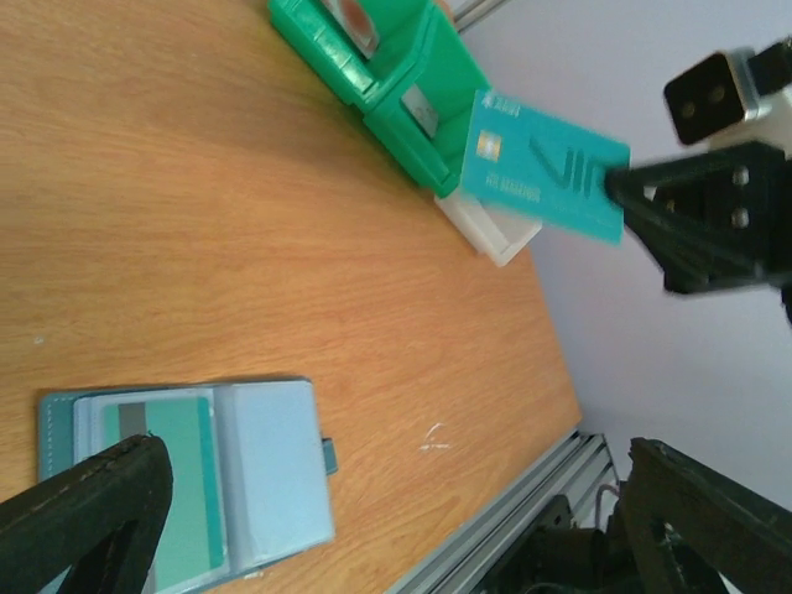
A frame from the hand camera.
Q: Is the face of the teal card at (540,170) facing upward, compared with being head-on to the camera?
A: yes
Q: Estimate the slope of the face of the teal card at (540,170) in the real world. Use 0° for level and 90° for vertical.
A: 37°
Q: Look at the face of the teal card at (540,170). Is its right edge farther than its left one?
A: yes
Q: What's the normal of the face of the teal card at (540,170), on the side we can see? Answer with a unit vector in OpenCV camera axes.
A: (0.27, -0.12, -0.95)
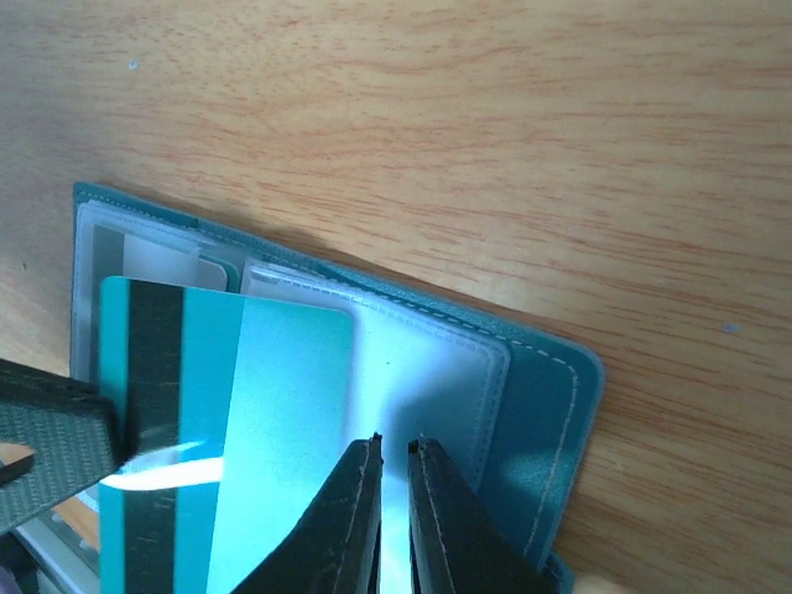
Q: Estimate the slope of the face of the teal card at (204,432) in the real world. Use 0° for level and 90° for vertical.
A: 34°
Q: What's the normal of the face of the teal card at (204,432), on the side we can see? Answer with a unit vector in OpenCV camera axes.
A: (0.03, 0.20, -0.98)
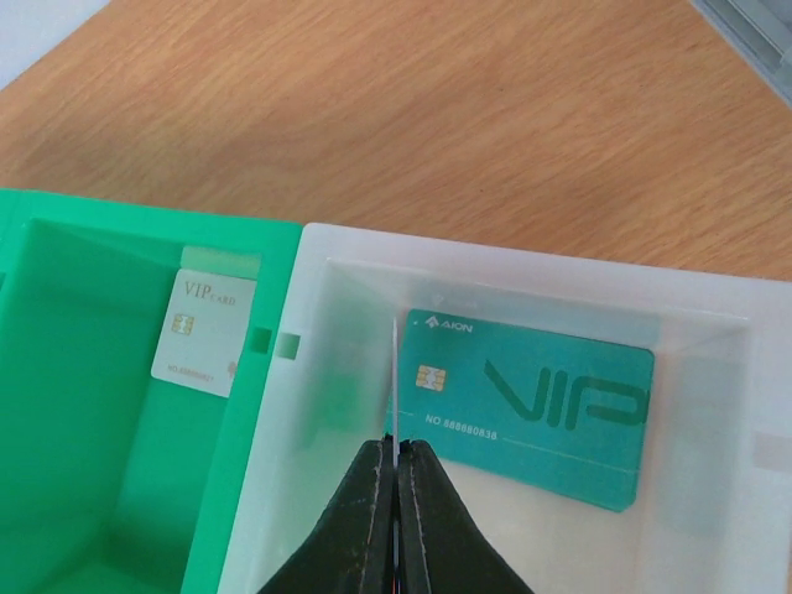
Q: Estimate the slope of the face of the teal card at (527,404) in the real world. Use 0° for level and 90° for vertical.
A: 3°
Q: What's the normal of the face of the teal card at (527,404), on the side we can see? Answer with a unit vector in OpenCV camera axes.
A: (-0.28, -0.15, -0.95)
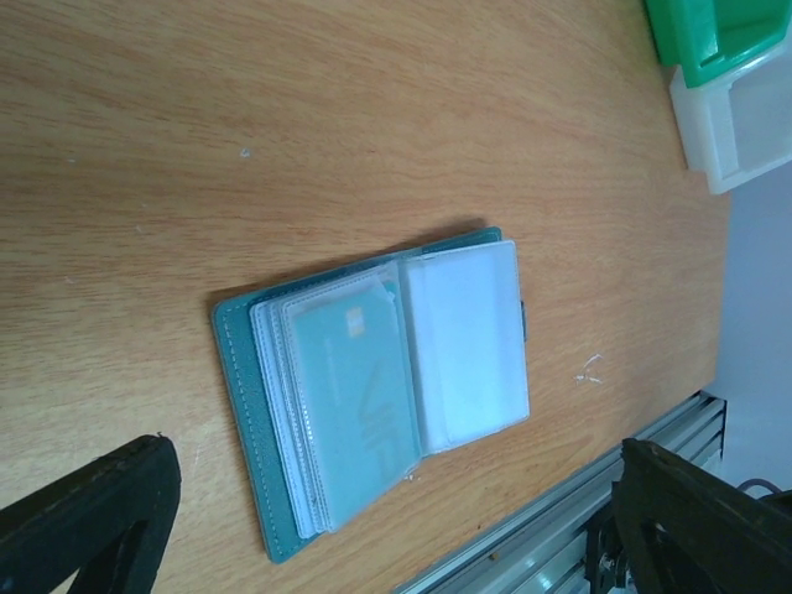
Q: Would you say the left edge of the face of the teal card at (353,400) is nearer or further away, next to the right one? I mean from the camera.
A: nearer
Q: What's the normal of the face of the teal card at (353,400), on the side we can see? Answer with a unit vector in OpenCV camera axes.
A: (0.72, 0.07, -0.69)
